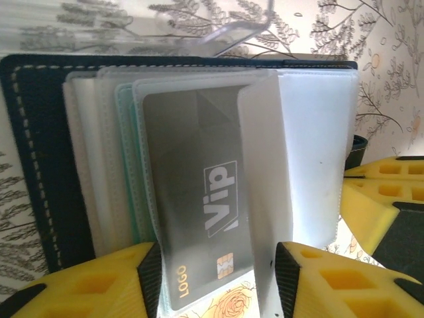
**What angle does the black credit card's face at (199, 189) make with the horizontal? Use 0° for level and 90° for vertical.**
2°

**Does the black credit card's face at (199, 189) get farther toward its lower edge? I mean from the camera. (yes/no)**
yes

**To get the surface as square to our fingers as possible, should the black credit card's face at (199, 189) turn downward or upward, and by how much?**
turn it 9° down

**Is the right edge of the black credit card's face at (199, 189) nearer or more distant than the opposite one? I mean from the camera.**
more distant

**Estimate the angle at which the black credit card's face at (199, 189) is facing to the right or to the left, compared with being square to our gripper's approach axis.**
33° right

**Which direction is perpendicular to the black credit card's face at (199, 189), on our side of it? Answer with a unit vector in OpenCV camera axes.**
x=0.52, y=0.23, z=-0.82

